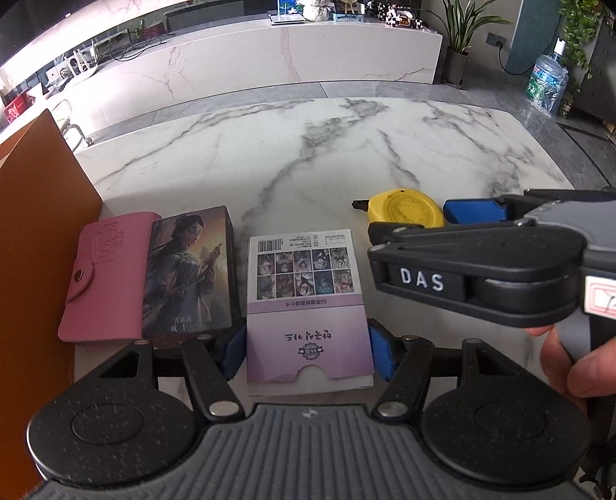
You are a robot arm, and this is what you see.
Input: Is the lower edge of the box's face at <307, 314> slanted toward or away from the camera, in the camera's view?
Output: Toward the camera.
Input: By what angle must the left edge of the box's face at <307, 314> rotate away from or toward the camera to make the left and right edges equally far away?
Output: Turn it toward the camera by 1 deg.
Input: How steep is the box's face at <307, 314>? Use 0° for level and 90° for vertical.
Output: 0 deg.
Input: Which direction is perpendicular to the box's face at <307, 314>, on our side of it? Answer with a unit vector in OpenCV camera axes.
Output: x=-0.02, y=-0.55, z=-0.83
